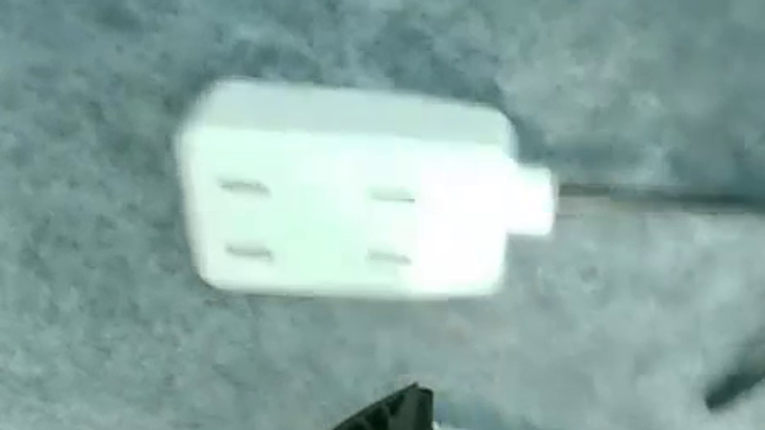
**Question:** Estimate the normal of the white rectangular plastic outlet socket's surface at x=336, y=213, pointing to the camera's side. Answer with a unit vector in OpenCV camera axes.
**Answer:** x=-0.09, y=0.58, z=-0.81

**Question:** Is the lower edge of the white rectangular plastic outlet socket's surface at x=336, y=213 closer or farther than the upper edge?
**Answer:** farther

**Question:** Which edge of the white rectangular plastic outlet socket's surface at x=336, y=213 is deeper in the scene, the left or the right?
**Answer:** left

